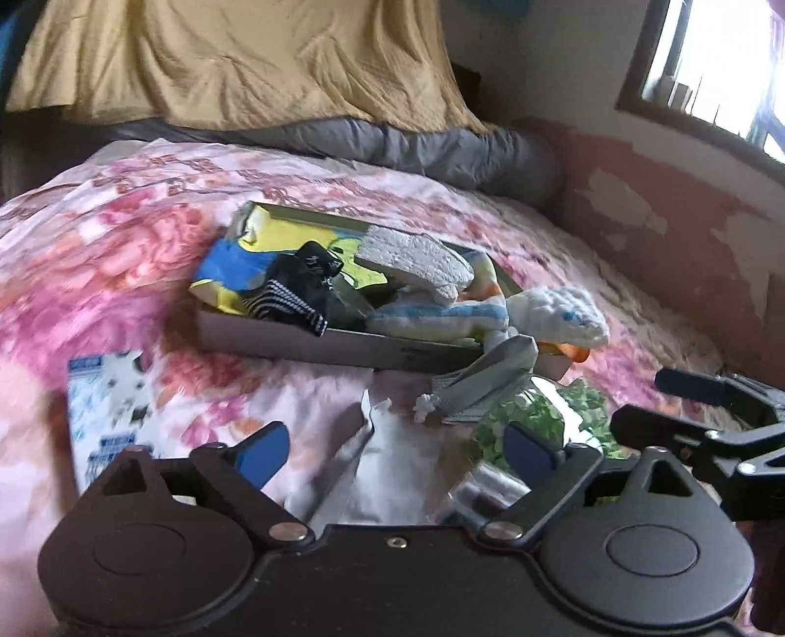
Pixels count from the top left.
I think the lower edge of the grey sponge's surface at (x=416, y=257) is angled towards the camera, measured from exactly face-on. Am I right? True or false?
true
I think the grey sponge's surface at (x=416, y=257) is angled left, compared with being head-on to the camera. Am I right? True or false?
false
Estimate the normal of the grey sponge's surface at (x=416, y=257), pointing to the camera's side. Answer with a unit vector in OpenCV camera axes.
(0.15, -0.66, -0.74)
